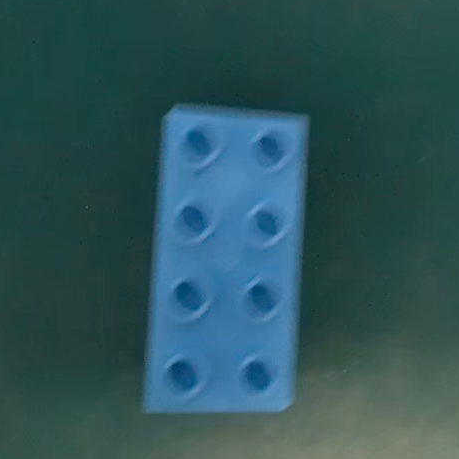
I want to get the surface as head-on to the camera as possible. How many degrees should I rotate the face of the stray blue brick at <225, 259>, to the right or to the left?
Turn it right by 1 degree
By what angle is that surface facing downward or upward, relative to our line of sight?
Down by 3 degrees
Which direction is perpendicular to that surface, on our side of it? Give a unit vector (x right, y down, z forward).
x=-0.02, y=0.02, z=-1.00
